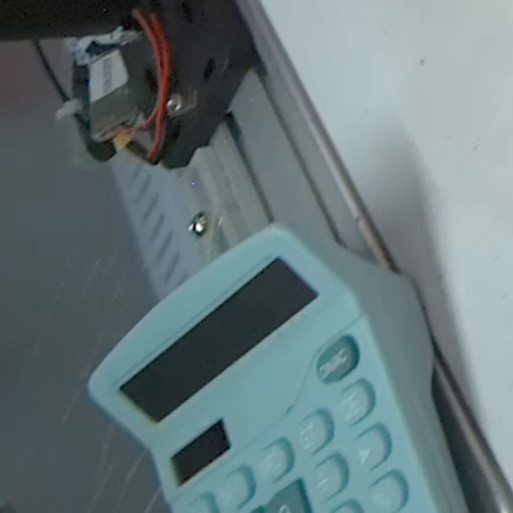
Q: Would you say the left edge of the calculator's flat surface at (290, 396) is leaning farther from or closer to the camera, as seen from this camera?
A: Farther.
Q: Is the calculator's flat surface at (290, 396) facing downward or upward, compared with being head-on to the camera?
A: Down.
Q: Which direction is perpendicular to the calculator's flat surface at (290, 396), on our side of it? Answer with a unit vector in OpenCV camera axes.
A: (-0.79, 0.30, -0.53)
